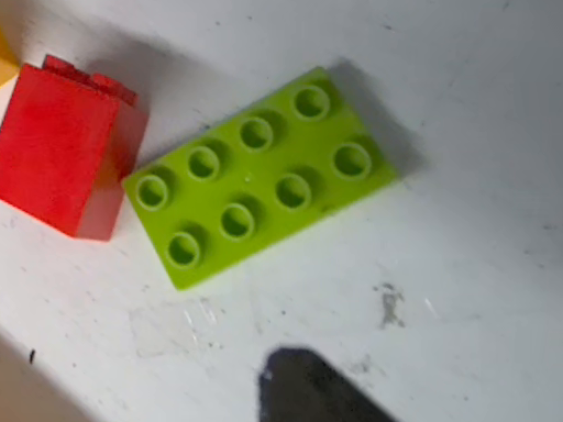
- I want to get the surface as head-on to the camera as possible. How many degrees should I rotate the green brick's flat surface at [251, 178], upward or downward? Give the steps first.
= Normal (right, down, forward): x=-0.10, y=-0.05, z=-0.99
Result: Turn it downward by 5°
